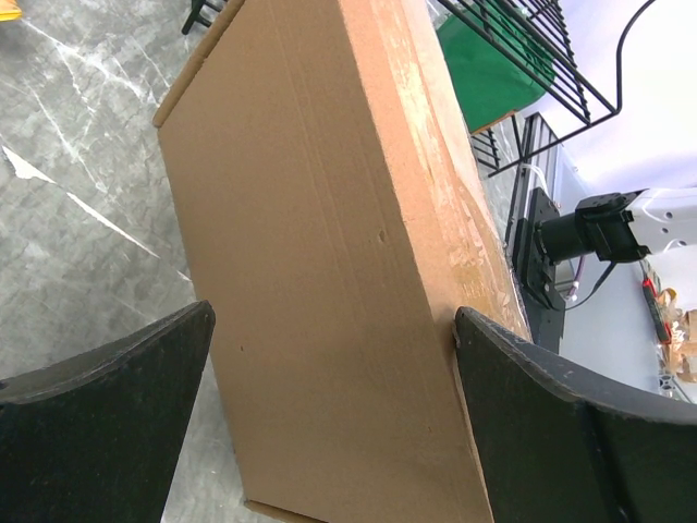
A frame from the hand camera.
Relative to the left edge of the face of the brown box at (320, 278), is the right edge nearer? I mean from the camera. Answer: yes
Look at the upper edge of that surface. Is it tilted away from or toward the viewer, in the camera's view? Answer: toward
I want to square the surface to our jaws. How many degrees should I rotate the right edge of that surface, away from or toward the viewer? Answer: turn it away from the viewer by 46°
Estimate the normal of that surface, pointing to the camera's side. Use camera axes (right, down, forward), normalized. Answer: (-0.72, 0.13, -0.68)
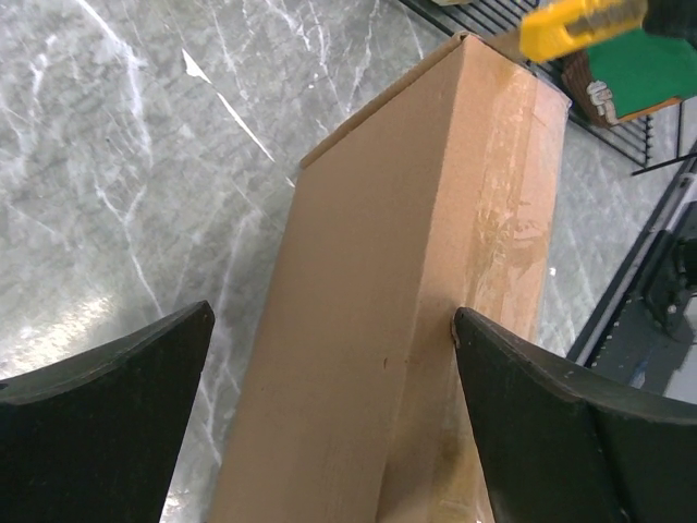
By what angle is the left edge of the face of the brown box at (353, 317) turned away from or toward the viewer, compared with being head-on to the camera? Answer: away by 61°
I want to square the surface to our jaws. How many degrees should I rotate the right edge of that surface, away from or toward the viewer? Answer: turn it away from the viewer by 59°
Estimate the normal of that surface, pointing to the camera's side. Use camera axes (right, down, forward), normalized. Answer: (-0.86, -0.30, -0.42)
